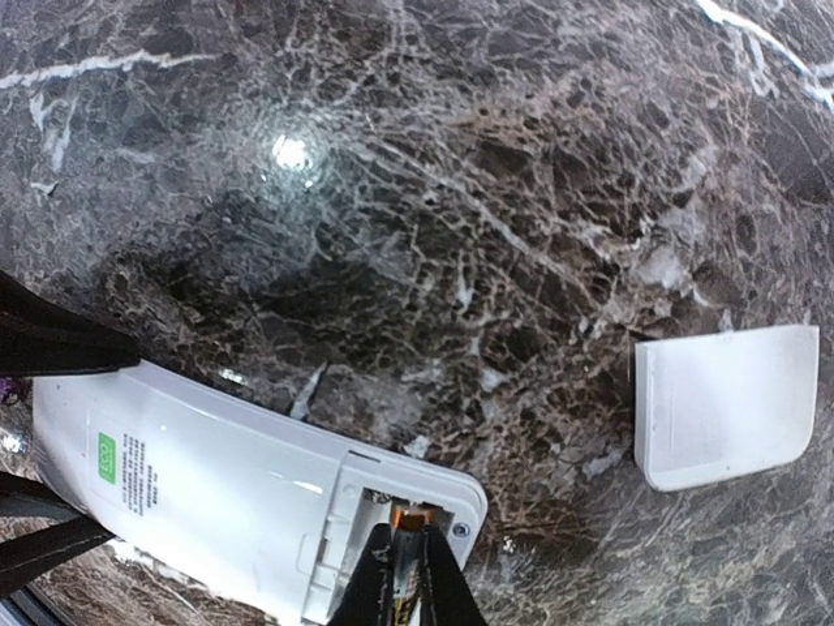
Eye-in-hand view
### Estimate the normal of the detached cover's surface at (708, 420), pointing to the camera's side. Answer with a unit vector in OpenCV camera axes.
(0.03, -0.16, -0.99)

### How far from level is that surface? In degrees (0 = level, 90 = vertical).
14 degrees

